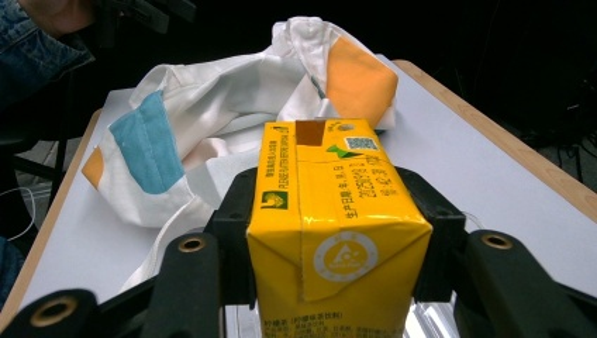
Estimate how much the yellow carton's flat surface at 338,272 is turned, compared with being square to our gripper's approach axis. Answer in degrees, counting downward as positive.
8
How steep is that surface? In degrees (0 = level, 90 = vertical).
74 deg
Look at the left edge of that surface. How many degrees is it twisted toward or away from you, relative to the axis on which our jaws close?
Toward by 3 deg
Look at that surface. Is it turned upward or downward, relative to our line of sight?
Down
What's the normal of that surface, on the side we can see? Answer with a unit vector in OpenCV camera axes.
(0.06, 0.44, -0.90)
